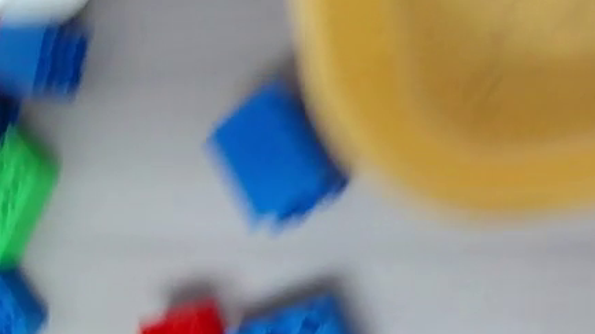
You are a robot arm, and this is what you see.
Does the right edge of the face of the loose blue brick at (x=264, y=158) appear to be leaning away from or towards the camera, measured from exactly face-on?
towards the camera
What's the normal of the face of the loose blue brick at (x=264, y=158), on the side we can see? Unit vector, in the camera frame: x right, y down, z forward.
[-0.39, -0.01, -0.92]
